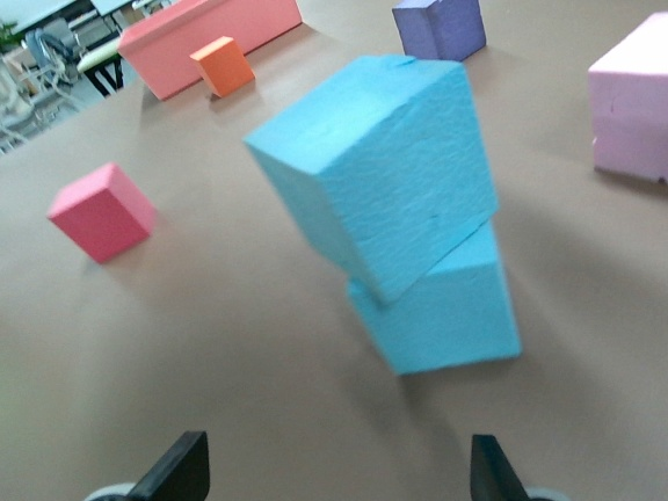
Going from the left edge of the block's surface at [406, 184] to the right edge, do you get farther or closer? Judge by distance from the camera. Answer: Farther
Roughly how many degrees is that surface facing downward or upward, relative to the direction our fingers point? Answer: Downward by 24°
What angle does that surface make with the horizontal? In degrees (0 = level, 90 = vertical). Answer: 89°
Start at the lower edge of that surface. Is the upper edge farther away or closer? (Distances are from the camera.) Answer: Closer
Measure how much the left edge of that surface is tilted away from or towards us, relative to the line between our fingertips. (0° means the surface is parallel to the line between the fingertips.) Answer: Towards us by 30°
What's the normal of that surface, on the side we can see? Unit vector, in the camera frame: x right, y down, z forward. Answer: x=0.45, y=0.38, z=-0.81
